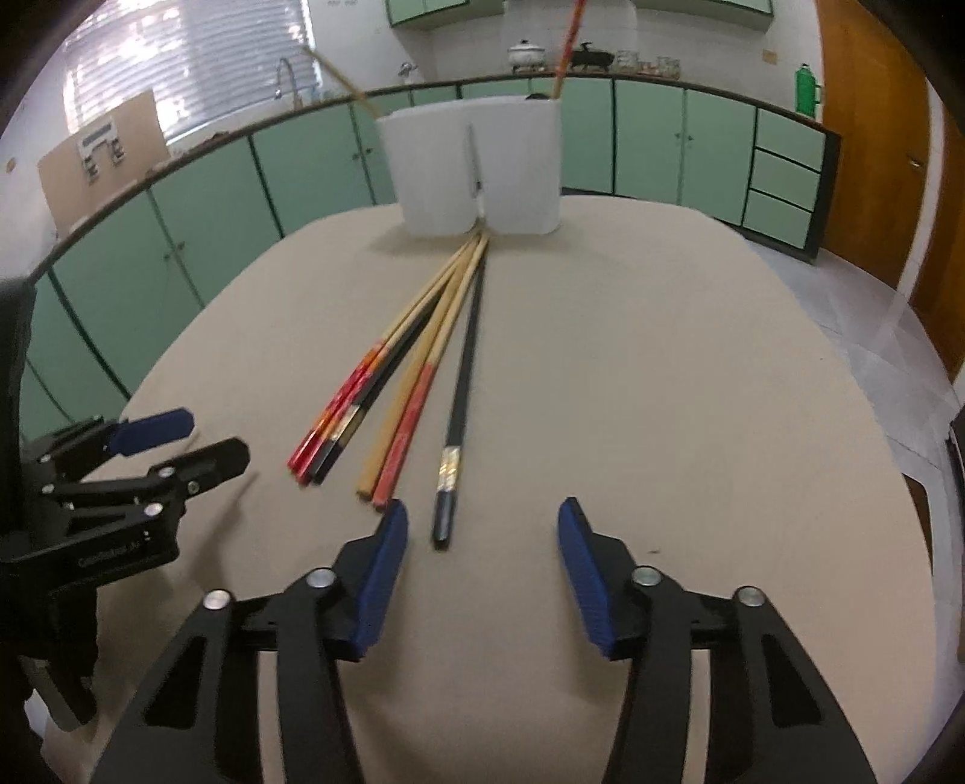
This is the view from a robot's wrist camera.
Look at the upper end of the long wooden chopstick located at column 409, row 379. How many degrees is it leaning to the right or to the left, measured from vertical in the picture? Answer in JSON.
{"direction": "right", "degrees": 24}

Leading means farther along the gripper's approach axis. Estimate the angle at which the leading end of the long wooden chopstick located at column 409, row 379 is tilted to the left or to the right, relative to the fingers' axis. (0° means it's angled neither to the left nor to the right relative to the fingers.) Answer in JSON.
{"direction": "right", "degrees": 13}

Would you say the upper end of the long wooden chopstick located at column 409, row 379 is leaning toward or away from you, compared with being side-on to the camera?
Away.

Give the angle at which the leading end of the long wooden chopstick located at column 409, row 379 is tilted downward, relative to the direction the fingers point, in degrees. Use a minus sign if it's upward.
-36

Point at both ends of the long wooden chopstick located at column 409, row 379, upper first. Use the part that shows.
column 464, row 263 and column 360, row 498

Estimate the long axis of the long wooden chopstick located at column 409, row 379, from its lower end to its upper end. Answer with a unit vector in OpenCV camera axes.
(0.19, -0.73, 0.66)

